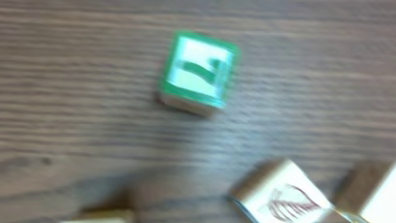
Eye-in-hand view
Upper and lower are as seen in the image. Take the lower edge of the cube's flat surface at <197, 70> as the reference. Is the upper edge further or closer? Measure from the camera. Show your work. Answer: Normal (right, down, forward): x=0.05, y=-0.17, z=-0.98
Result: Further.
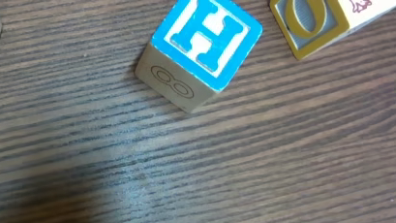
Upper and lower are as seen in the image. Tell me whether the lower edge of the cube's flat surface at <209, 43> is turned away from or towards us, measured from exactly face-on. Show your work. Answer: Normal (right, down, forward): x=0.33, y=-0.19, z=-0.92
Result: Towards us.
